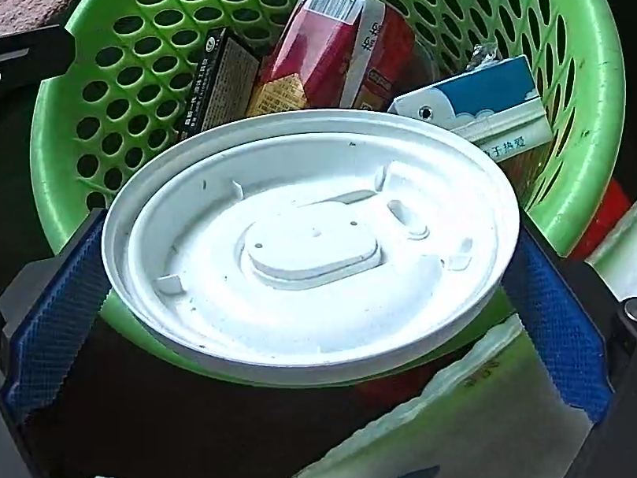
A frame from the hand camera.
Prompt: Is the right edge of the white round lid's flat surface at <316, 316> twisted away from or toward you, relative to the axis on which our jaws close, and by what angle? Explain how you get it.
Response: Normal (right, down, forward): [-0.07, -0.55, -0.83]
Line between the fingertips: [1.00, 0.00, 0.03]
Result: 6 deg toward.

